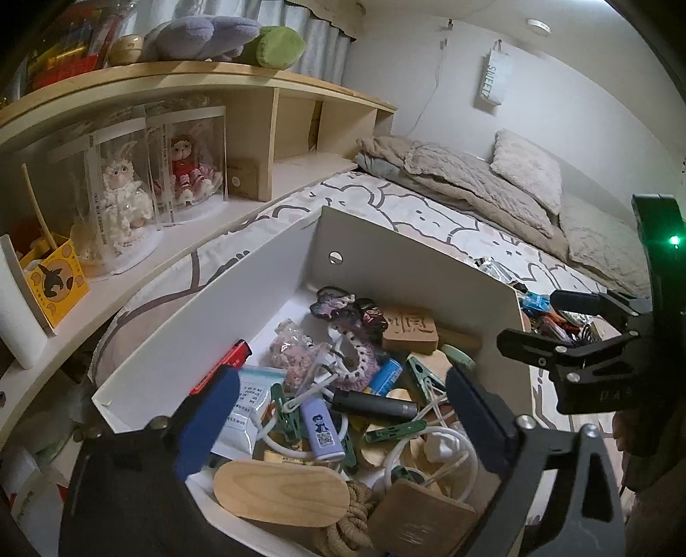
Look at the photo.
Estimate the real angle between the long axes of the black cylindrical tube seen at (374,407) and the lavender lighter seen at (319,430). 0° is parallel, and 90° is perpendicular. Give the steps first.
Ends: left (330,398); right (418,413)
Axis, right to left (right, down, forward): [-0.98, -0.17, 0.12]
Other ends: upper (308,397); lower (331,462)
Other axis, lower to upper: [-0.33, -0.36, 0.87]
Result: 61 degrees
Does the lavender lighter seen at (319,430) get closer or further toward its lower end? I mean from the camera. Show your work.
Ends: lower (331,462); upper (308,397)
Axis, upper to lower (right, down, forward): [0.33, 0.36, -0.87]
Result: closer
